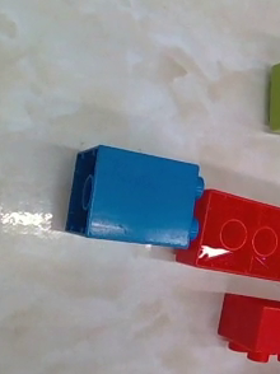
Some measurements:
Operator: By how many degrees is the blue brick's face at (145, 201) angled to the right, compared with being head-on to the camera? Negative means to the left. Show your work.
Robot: Normal (right, down, forward): x=0.34, y=-0.05, z=-0.94
Result: 20
